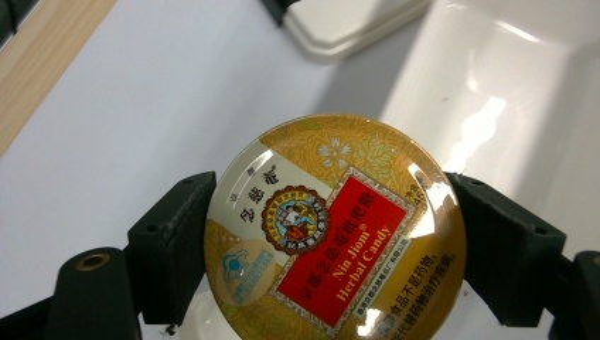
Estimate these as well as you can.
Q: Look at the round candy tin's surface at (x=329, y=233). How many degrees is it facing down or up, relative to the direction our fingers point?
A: Up by 20°.
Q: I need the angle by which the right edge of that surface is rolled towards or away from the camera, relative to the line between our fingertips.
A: Towards the camera by 3°.
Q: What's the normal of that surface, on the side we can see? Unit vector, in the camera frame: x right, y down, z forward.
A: [-0.06, -0.05, -1.00]
